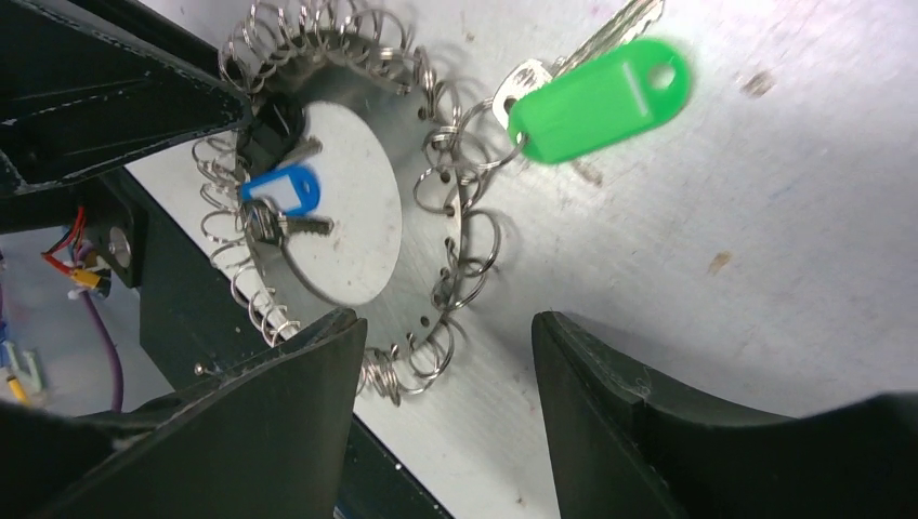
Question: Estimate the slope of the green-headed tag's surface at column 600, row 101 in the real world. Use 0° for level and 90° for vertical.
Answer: 12 degrees

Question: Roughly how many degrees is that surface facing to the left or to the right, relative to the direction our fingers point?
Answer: 31 degrees left

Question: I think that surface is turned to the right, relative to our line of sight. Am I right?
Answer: no

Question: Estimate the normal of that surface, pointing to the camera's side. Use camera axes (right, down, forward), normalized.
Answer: [-0.47, 0.42, -0.77]

